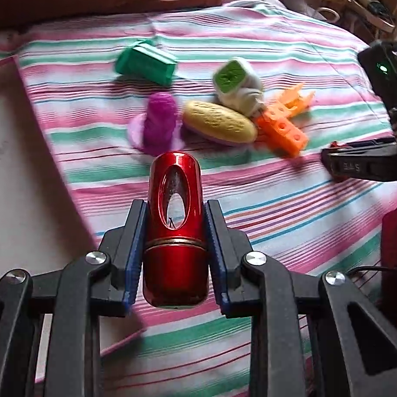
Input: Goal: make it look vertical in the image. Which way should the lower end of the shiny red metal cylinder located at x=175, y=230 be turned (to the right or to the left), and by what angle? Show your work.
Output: Ends: lower x=178, y=307; upper x=173, y=151
Result: turn it left by 2 degrees
